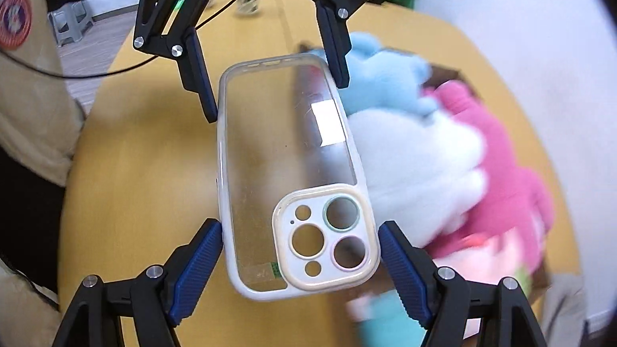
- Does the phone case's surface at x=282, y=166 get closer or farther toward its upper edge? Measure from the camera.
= Farther.
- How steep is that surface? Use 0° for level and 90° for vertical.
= 12°.
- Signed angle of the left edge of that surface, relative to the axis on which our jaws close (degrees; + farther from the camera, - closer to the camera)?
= 2
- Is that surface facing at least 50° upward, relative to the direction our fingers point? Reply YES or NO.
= NO
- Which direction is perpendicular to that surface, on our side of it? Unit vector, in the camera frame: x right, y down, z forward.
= x=-0.01, y=-0.36, z=-0.93
